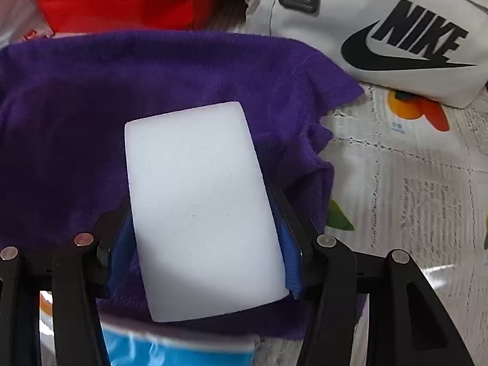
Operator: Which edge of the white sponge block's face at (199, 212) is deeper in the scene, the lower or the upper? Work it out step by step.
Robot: Normal (right, down, forward): [0.13, -0.33, -0.93]
Result: Upper.
